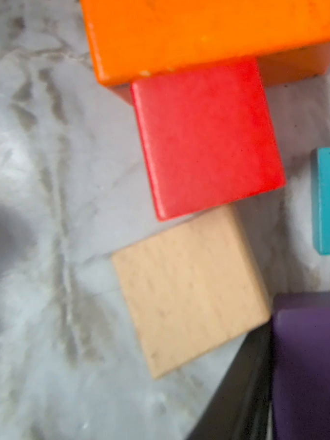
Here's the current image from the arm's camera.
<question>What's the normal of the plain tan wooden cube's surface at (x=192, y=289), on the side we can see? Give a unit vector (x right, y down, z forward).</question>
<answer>(-0.28, 0.07, -0.96)</answer>
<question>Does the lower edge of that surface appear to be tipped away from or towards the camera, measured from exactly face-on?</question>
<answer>away</answer>
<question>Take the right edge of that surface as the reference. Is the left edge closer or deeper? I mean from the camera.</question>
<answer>deeper</answer>
